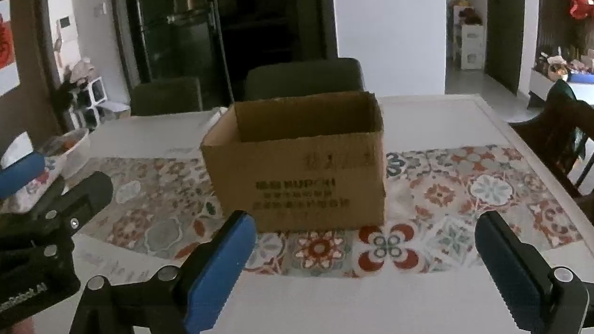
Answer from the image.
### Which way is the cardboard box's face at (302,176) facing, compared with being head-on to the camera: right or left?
left

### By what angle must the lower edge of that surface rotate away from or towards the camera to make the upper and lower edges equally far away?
turn it towards the camera by 37°

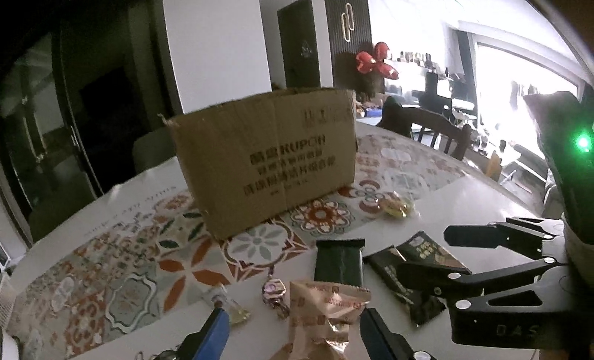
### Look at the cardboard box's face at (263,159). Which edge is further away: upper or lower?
the lower edge

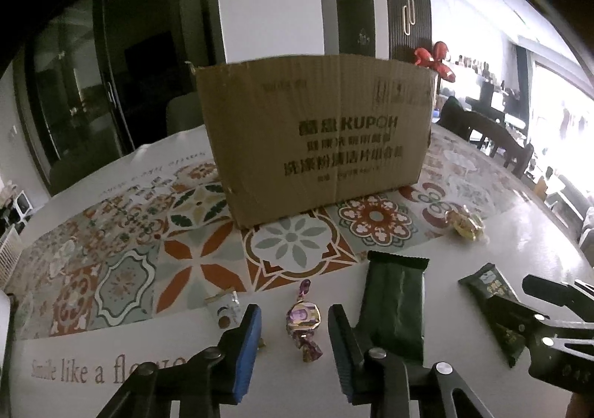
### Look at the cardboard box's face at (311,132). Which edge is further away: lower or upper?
the lower edge

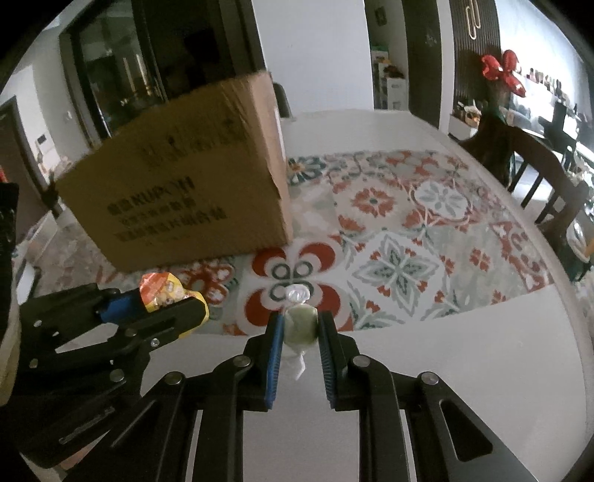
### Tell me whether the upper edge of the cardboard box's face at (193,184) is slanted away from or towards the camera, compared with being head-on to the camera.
towards the camera

